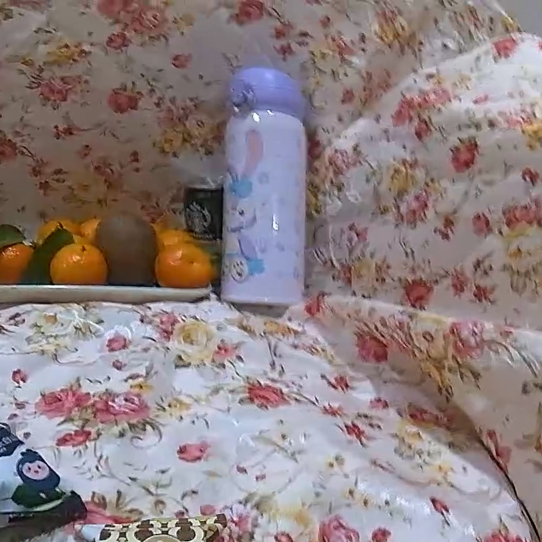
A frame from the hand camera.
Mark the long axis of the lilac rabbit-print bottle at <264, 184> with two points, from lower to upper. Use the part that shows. <262, 303> and <262, 67>
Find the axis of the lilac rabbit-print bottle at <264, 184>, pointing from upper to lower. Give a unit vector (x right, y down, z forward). (-0.04, 1.00, -0.05)
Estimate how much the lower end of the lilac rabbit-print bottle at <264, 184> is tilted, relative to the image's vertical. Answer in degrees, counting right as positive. 0
